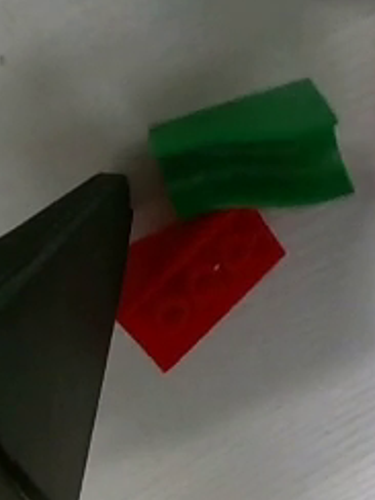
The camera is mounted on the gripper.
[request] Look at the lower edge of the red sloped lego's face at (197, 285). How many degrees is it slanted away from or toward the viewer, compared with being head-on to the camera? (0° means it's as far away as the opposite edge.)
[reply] 24 deg away
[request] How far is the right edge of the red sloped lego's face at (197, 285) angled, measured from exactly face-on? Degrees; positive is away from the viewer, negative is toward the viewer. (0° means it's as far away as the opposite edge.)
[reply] 22
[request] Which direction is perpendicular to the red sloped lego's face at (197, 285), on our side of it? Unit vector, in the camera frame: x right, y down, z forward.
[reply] x=0.33, y=0.35, z=-0.88
